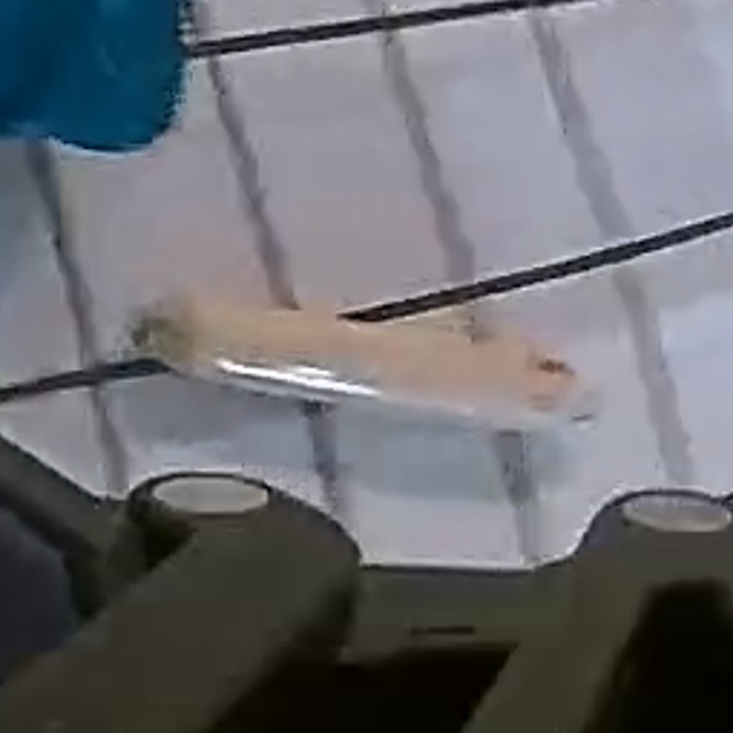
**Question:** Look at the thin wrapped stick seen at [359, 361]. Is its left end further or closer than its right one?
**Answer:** closer

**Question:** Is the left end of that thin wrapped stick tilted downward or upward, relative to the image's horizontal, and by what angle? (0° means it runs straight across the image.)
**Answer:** up by 9 degrees

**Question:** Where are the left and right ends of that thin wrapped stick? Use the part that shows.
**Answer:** [129, 324] and [587, 395]

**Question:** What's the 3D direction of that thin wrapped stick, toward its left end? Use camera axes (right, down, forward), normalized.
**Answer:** x=-0.79, y=-0.14, z=-0.59

